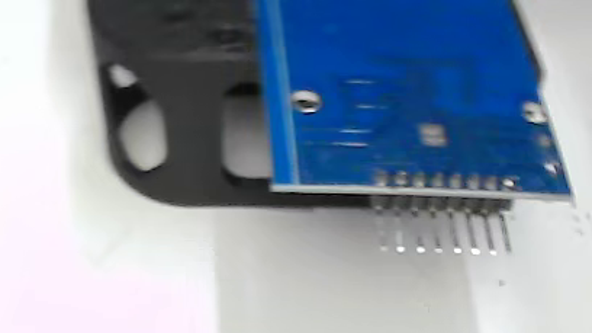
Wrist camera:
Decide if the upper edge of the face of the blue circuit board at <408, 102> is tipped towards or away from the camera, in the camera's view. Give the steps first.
Normal (right, down, forward): x=0.05, y=-0.65, z=-0.76
Result: Away.
